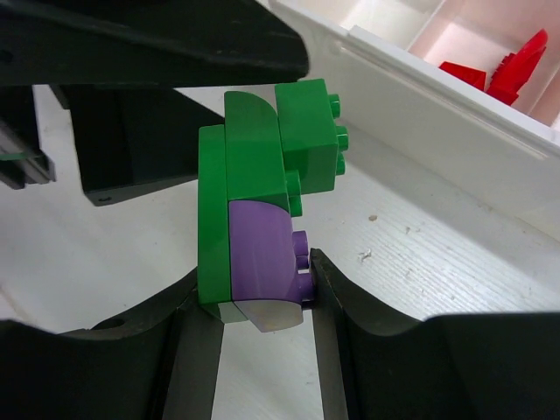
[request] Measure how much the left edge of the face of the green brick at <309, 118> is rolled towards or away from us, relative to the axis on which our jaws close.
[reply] 4 degrees away
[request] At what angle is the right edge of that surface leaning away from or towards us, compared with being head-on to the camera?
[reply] 2 degrees towards
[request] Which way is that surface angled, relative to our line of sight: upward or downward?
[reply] up
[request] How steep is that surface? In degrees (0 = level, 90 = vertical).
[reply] 12 degrees
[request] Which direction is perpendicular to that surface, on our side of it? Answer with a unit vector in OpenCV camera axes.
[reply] (-0.09, -0.45, -0.89)
